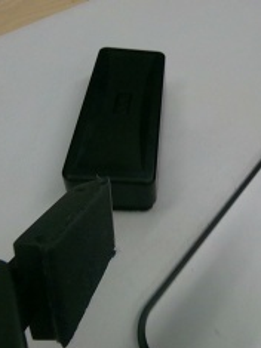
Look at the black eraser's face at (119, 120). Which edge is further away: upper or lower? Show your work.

Normal (right, down, forward): [-0.07, -0.60, -0.79]
Result: The upper edge.

